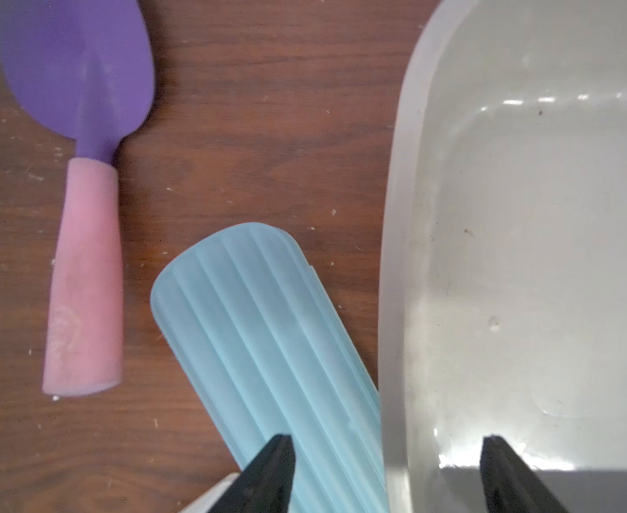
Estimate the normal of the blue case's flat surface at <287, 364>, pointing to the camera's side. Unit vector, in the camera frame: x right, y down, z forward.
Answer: x=-0.26, y=0.02, z=-0.97
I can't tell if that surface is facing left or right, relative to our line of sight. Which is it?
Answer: left
